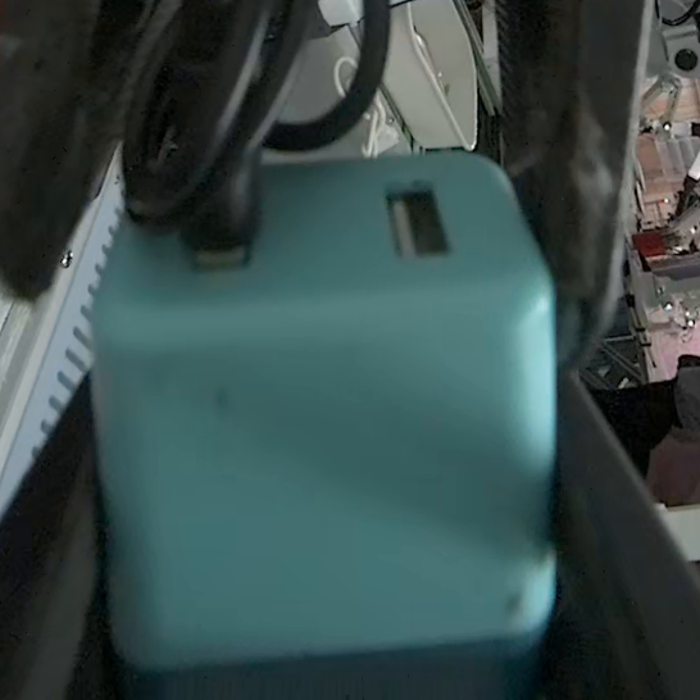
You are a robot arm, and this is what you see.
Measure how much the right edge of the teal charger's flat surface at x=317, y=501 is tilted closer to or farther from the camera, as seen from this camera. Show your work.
Normal (right, down, forward): (0.06, 0.51, -0.86)
Result: Farther by 2°.
